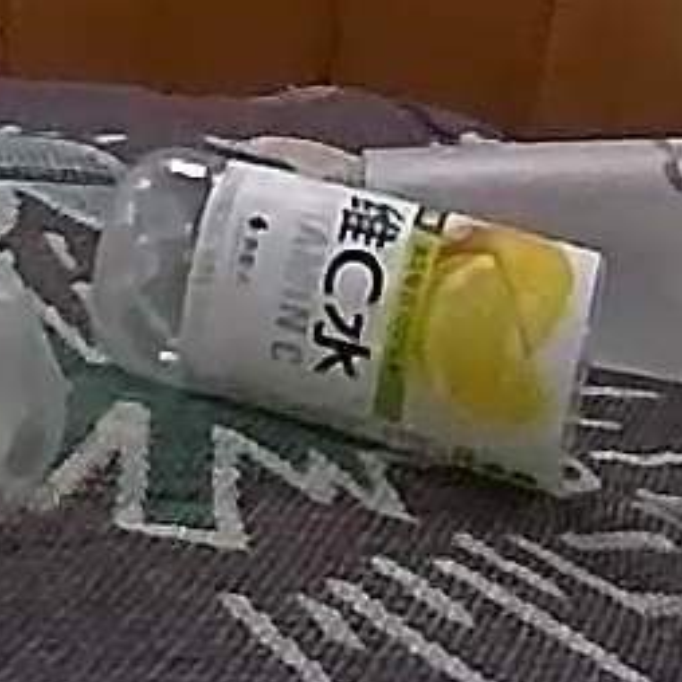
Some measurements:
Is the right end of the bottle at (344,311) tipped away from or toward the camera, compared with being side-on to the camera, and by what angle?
8 degrees toward

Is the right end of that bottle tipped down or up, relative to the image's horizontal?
down

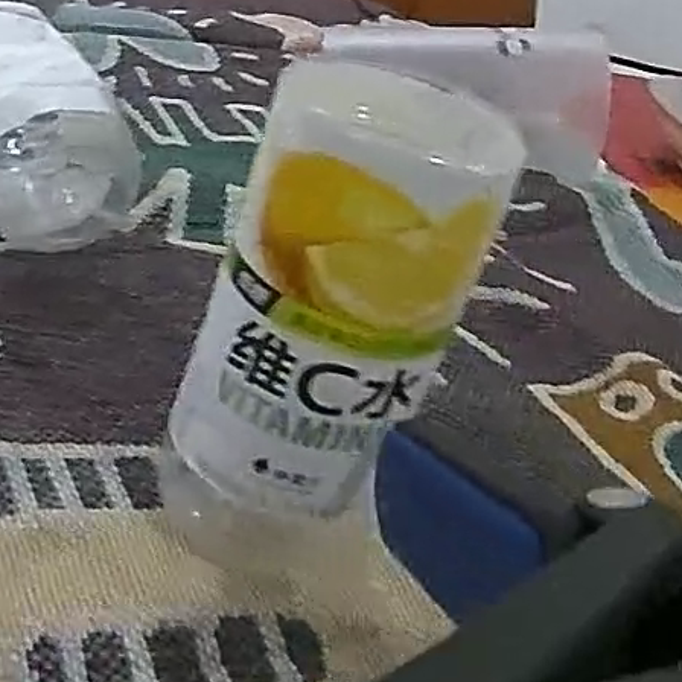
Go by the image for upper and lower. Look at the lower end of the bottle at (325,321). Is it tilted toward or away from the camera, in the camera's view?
away

